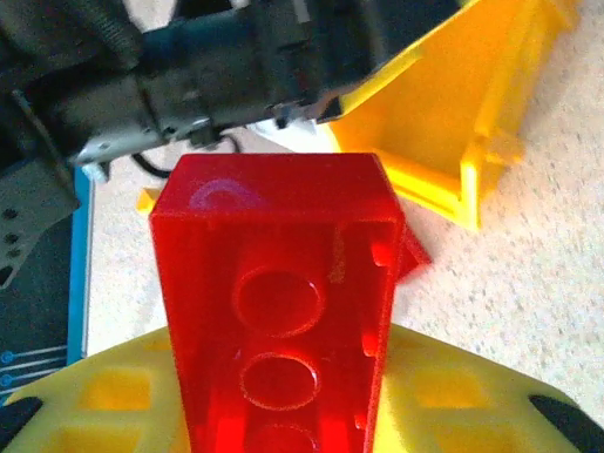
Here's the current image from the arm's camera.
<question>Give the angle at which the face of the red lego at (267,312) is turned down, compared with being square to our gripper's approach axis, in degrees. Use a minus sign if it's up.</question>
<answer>-5</answer>
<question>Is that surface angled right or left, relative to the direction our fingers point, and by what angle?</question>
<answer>Left by 1 degree.</answer>
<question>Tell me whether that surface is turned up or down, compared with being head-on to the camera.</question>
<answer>Down.</answer>
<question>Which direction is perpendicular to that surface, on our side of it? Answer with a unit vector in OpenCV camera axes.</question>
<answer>(0.03, 0.46, -0.89)</answer>
